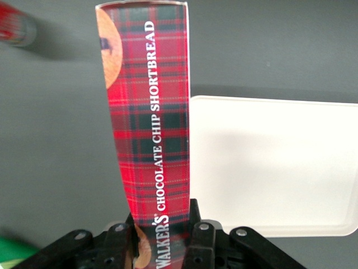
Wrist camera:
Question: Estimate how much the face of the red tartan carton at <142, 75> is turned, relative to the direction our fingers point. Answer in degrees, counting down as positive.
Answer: 14

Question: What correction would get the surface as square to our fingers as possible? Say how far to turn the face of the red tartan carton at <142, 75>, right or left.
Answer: turn it 3 deg left

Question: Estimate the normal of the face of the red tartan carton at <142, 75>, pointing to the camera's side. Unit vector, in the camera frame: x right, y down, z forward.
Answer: x=0.05, y=0.39, z=-0.92

